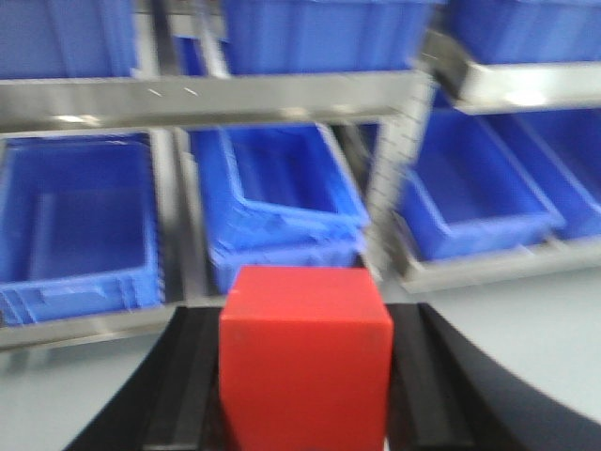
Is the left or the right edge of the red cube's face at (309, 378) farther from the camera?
right
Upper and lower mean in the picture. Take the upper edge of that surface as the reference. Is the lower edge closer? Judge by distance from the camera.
no
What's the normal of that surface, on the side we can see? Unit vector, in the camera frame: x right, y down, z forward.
x=0.10, y=0.34, z=-0.93
